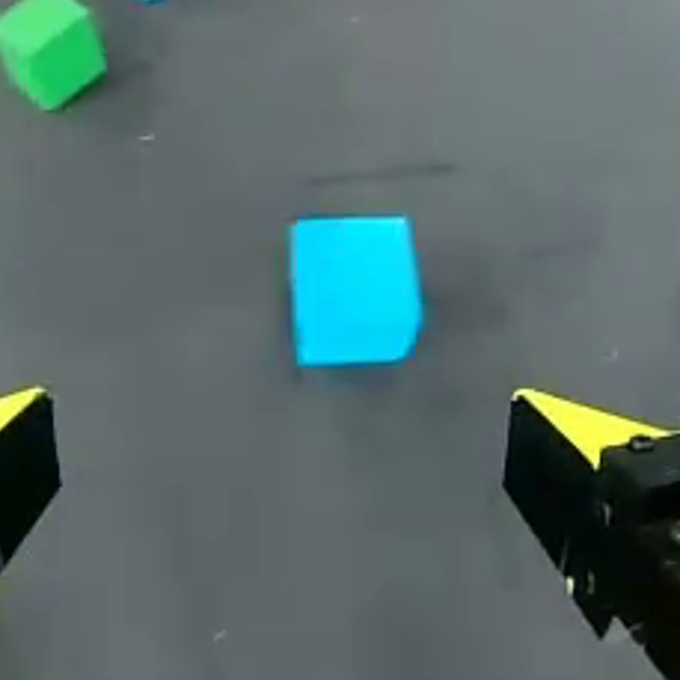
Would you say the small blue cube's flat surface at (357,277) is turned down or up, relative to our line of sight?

up

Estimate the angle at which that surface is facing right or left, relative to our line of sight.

right by 6°

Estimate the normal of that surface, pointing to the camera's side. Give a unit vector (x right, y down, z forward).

(0.08, -0.35, -0.93)

